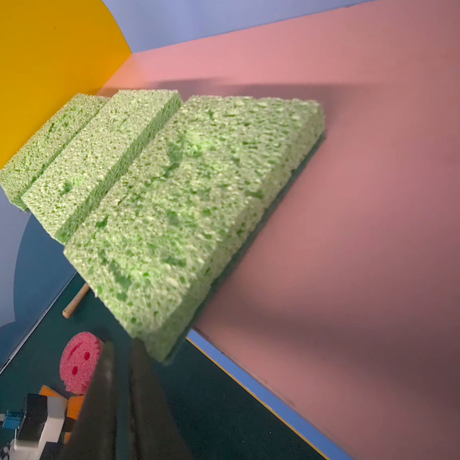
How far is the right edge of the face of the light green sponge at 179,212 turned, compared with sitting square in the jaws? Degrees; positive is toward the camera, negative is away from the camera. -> 31
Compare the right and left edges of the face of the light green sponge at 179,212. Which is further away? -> The left edge
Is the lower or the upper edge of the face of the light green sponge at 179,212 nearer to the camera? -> The lower edge
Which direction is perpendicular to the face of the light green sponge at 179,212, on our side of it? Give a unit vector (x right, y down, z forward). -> [-0.22, -0.53, -0.82]
